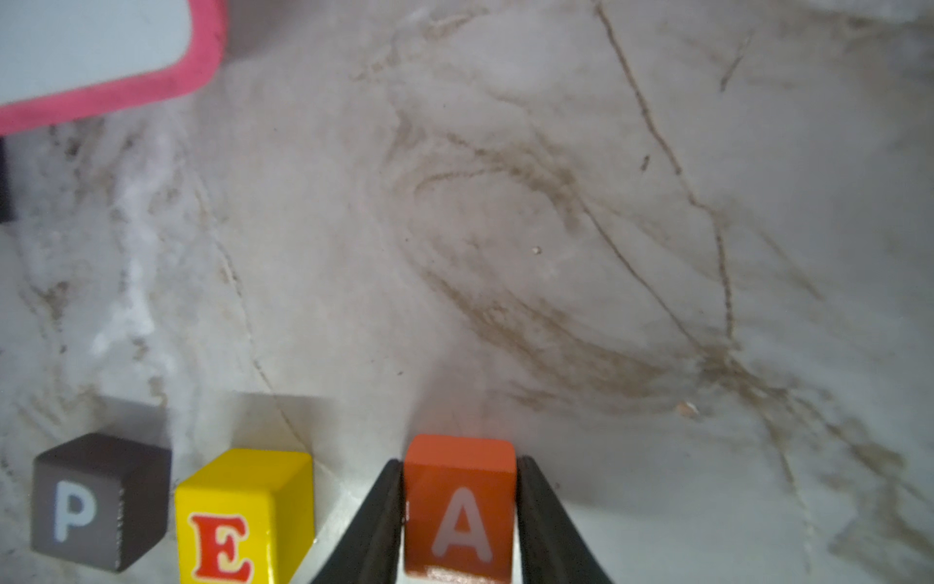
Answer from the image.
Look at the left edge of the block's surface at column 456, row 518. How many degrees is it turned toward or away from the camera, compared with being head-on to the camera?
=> 5 degrees away
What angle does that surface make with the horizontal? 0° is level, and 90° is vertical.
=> 8 degrees
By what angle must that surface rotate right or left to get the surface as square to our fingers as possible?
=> turn it 4 degrees right
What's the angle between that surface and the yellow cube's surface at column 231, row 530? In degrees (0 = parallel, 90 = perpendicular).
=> 7 degrees
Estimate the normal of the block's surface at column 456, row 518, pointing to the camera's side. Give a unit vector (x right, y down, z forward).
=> [-0.05, -0.06, -1.00]
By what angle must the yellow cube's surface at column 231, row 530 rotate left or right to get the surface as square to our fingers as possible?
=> turn it 5 degrees right
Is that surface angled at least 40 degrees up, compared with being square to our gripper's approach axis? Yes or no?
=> no
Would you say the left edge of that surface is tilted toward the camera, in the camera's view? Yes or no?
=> no
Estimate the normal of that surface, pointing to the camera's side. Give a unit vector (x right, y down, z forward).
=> [-0.07, 0.06, -1.00]
